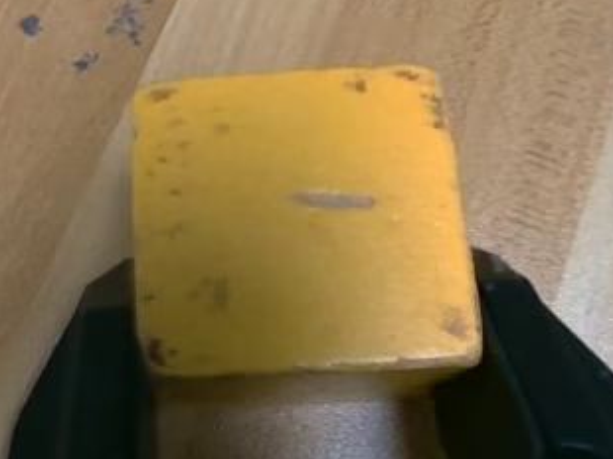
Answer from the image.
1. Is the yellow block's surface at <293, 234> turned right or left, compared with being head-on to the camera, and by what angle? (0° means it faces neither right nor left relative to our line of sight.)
right by 2°
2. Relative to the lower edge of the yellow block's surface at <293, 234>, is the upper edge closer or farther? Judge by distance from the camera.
farther
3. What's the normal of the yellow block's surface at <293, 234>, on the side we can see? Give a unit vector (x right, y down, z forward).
x=0.05, y=-0.33, z=-0.94
